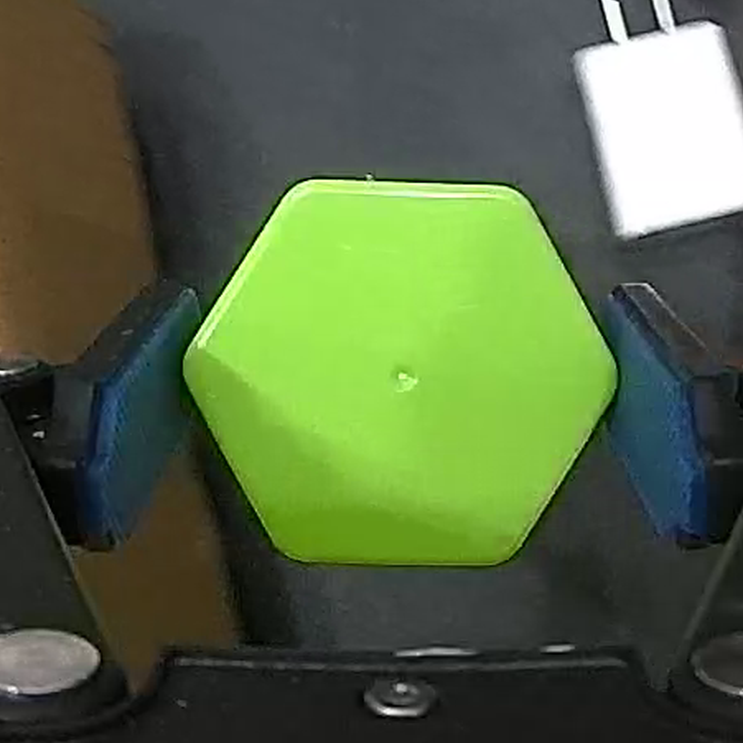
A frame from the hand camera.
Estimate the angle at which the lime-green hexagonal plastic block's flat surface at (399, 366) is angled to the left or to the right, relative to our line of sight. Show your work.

Normal (right, down, forward): [-0.08, 0.10, -0.99]
Result: 4° left.

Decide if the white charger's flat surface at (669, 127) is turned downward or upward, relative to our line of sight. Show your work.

Normal (right, down, forward): [-0.20, -0.08, -0.98]
Result: Up.

